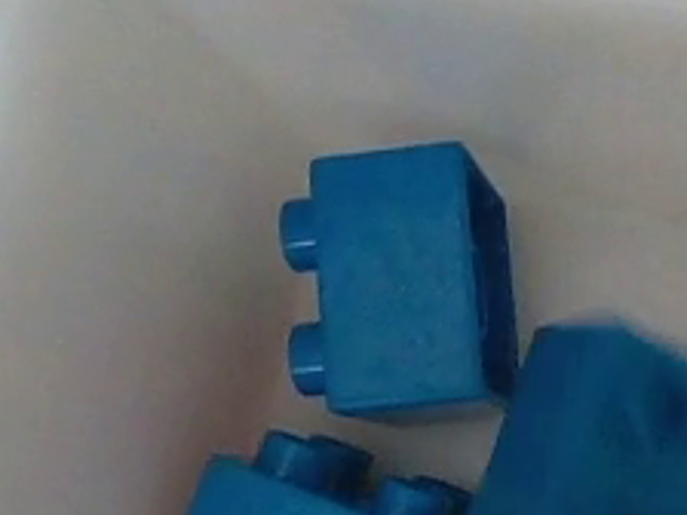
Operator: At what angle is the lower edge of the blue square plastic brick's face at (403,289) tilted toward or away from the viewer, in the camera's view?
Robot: Toward by 8 deg
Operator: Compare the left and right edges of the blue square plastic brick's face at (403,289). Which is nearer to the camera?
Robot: Right
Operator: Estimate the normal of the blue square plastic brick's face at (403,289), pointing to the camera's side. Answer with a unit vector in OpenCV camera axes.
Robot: (-0.29, -0.17, -0.94)
